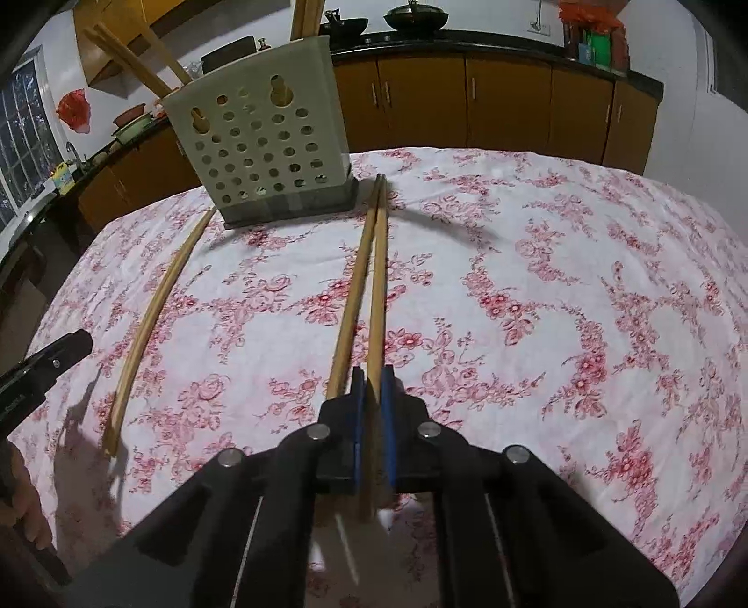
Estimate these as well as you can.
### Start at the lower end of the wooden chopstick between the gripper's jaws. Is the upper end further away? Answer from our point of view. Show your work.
Ends: upper 383,178; lower 367,522
Axis, lower to upper (right, down, forward): x=0.04, y=-0.78, z=0.62
Result: yes

